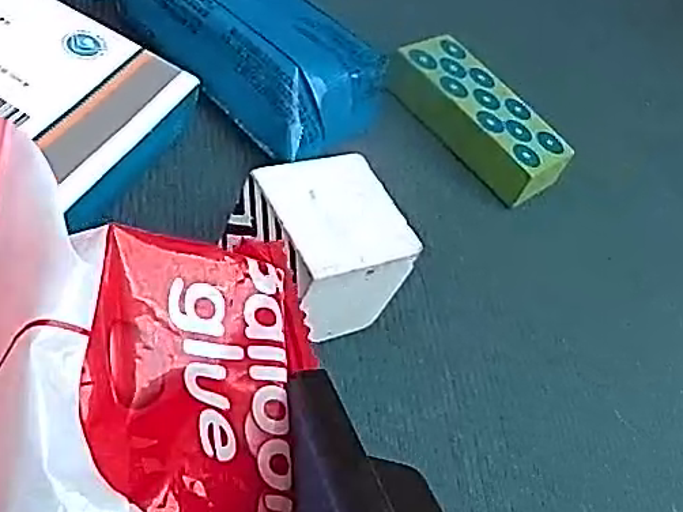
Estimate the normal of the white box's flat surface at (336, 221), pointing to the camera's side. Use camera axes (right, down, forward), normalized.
x=0.38, y=-0.58, z=-0.72
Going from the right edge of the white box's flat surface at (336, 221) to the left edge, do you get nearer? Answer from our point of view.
yep
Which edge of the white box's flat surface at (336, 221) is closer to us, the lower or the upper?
lower
